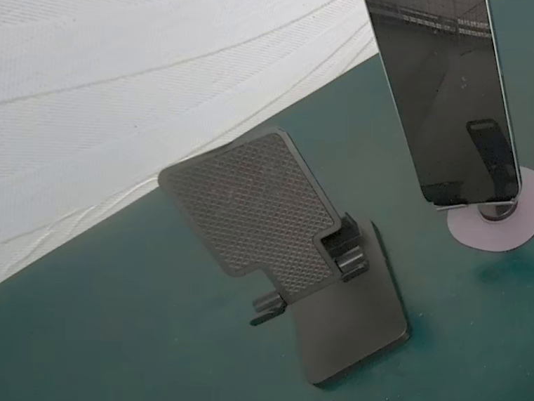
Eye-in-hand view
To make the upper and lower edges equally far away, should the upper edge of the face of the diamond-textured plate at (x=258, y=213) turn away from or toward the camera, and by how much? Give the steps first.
Normal (right, down, forward): (-0.20, 0.22, -0.96)
Result: Turn it away from the camera by 14 deg

